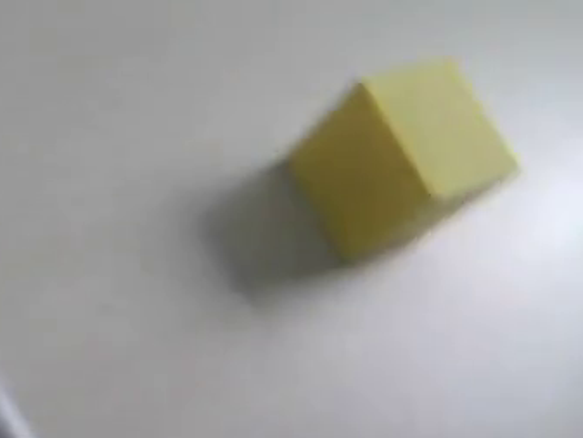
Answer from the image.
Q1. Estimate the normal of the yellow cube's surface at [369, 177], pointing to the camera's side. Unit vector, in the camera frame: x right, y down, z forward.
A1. x=-0.73, y=0.30, z=-0.62

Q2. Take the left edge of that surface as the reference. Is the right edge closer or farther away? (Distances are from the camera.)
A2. closer

